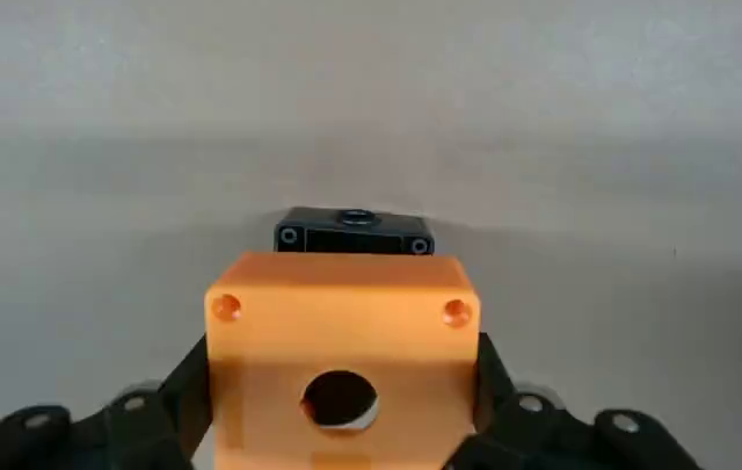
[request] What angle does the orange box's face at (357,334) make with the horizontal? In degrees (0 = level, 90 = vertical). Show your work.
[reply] Normal (right, down, forward): x=0.00, y=0.24, z=-0.97
Up: x=-0.01, y=0.27, z=-0.96
Result: 2°
